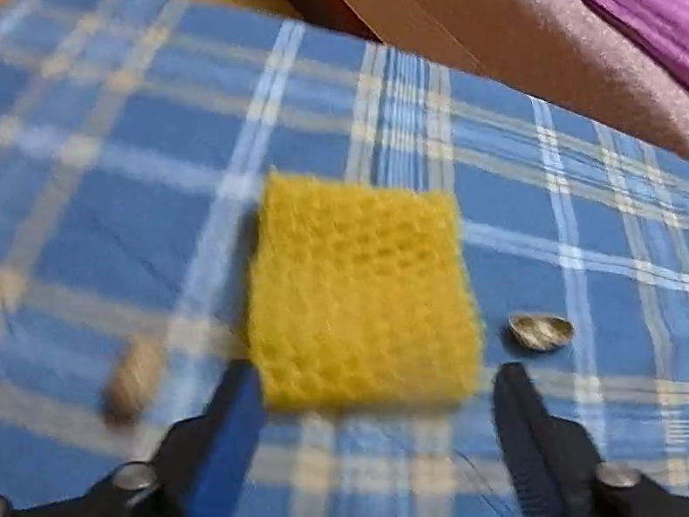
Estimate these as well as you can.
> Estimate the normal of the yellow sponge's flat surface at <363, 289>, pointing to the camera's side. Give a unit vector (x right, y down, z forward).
(0.20, -0.49, -0.85)
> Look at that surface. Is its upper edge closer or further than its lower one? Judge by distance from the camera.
Further.
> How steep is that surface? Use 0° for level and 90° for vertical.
6°.
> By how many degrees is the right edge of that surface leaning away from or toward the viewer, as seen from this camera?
Away by 15°.
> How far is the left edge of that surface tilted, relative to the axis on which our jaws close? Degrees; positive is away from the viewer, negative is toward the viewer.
-14
